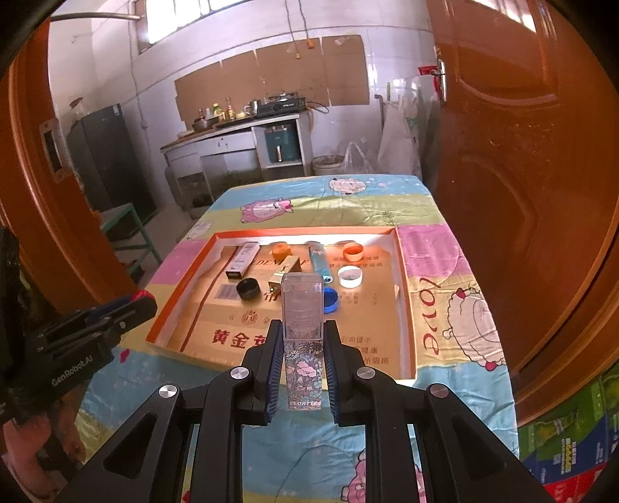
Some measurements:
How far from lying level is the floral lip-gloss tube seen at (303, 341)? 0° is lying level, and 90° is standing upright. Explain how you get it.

Ends: lower (302, 409); upper (303, 272)
Axis, upper to lower (right, down, forward): (-0.01, 0.98, -0.19)
Up: (-0.13, -0.78, -0.61)
Result: 41 degrees

